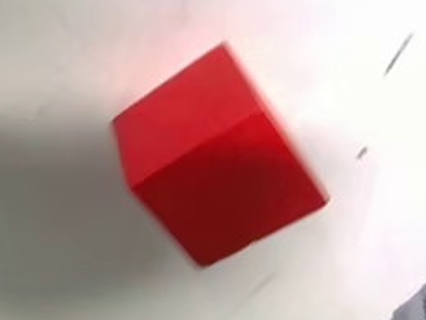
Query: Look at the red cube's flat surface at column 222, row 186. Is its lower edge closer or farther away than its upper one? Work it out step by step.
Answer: Normal (right, down, forward): x=0.18, y=0.52, z=-0.84
Result: Farther away
